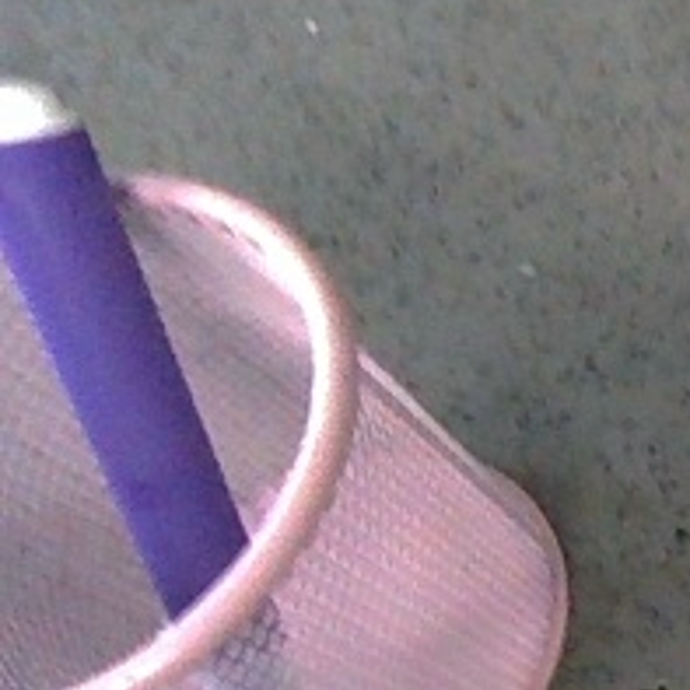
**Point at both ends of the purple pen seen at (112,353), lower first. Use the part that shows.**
(210,603) and (3,82)

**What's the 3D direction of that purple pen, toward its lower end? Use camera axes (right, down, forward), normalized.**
[0.24, 0.92, 0.31]

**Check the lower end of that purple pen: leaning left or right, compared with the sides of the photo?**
Right.

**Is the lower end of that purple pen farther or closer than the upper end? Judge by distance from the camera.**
Farther.

